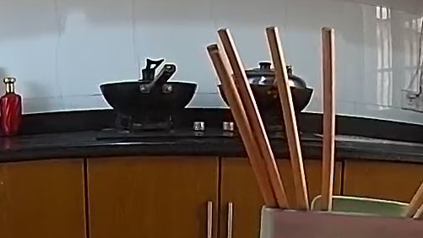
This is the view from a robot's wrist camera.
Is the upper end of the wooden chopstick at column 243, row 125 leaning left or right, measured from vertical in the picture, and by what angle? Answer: left by 20 degrees
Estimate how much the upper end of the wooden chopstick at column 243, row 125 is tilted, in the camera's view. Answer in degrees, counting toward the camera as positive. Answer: 20
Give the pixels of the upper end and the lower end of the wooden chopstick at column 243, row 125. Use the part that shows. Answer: column 211, row 44 and column 271, row 207
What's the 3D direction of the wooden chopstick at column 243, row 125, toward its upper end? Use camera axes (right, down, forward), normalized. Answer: (-0.34, -0.89, -0.31)
